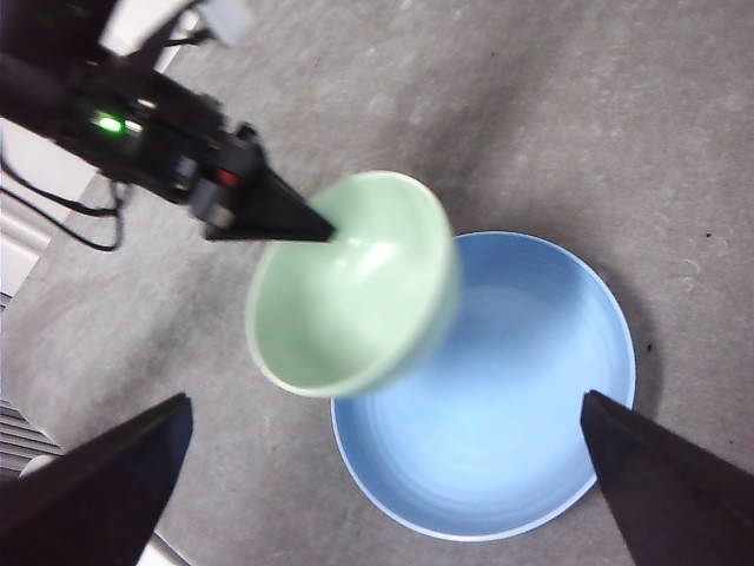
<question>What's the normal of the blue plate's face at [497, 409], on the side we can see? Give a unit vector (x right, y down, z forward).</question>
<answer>x=-0.44, y=-0.48, z=-0.76</answer>
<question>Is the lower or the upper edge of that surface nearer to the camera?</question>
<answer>Lower.</answer>
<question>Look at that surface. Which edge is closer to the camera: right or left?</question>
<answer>Right.</answer>
